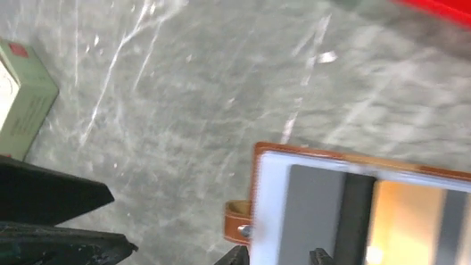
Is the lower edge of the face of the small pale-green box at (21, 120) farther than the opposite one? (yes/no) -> Yes
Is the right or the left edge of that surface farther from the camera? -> The right edge
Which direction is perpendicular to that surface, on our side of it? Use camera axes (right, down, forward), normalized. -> (0.53, 0.75, -0.39)
